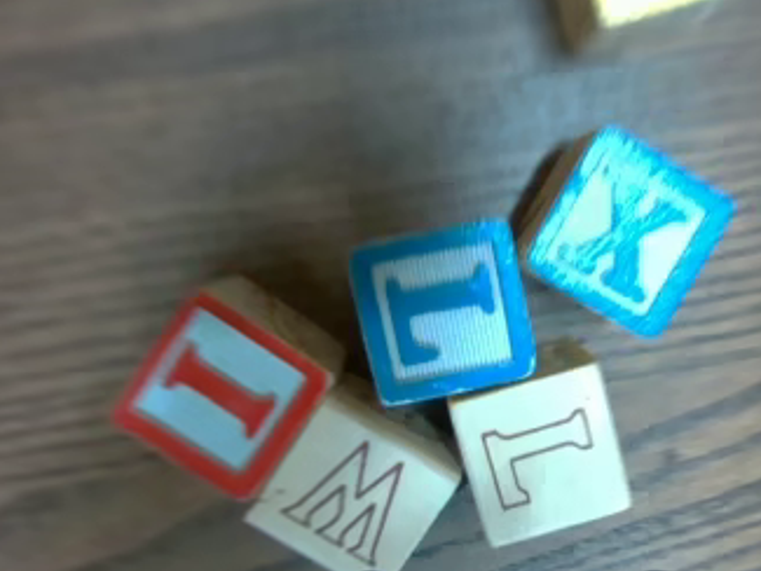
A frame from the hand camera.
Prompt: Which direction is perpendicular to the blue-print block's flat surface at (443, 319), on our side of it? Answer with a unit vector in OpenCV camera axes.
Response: (-0.06, 0.09, -0.99)

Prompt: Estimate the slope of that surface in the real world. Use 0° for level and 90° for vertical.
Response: 1 deg.

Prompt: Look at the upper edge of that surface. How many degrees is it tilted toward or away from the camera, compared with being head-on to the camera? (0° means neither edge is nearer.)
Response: Toward the camera by 8 deg.

